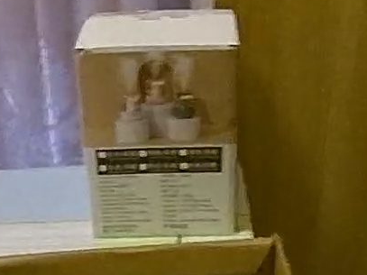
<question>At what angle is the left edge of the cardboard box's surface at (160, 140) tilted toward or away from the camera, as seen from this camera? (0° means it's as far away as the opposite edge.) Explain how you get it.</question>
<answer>Normal (right, down, forward): [-0.01, 0.40, -0.92]
Result: Away by 3 deg.</answer>
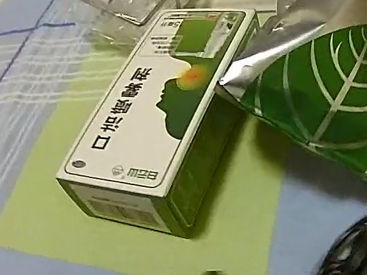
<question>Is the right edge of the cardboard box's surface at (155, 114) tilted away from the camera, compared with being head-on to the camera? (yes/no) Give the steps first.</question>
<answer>Normal (right, down, forward): [-0.30, -0.63, -0.71]
Result: No.</answer>
